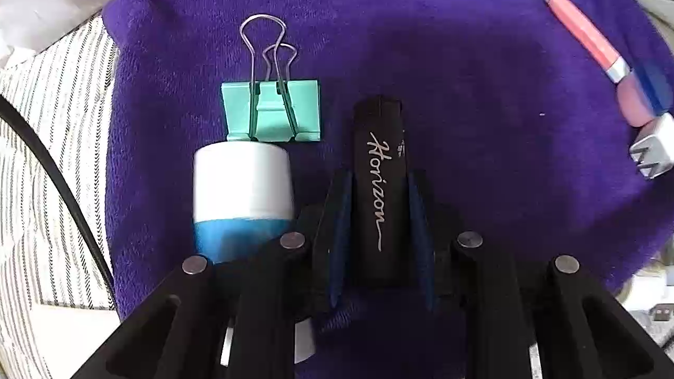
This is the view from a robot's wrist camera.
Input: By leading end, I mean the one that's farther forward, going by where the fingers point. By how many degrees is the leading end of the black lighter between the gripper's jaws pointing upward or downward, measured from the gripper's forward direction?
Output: 46 deg up.
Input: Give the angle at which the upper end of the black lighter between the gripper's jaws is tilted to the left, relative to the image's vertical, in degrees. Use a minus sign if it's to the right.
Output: 3
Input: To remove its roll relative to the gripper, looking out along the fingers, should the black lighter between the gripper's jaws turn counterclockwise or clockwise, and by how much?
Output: Turn it 4 deg CW.
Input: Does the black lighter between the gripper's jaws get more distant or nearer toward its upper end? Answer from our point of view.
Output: More distant.
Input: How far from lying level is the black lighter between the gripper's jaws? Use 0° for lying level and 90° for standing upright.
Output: 0 deg.
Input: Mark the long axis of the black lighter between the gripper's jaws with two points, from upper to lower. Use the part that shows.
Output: [373, 96] and [384, 285]
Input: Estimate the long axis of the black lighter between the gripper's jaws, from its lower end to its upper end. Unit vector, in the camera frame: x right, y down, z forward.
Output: [-0.01, -0.98, 0.21]
